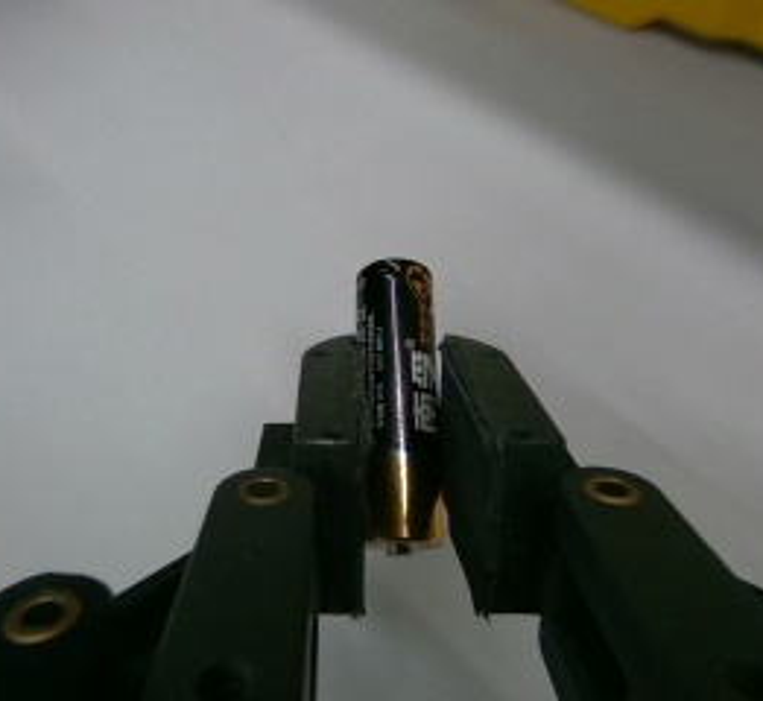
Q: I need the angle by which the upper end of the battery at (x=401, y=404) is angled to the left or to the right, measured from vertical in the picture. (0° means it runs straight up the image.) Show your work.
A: Ends: upper (x=394, y=260); lower (x=407, y=553)
Result: Left by 2°
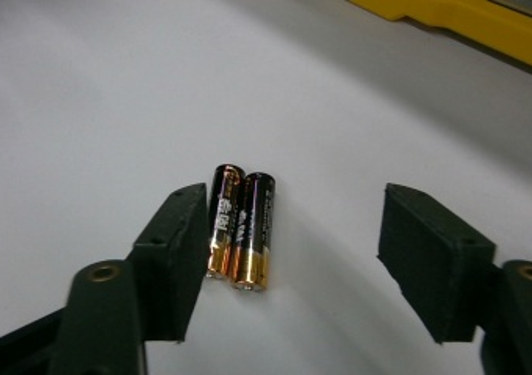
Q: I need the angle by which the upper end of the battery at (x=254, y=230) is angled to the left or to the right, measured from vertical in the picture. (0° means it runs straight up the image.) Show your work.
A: Ends: upper (x=260, y=173); lower (x=248, y=289)
Result: Right by 6°
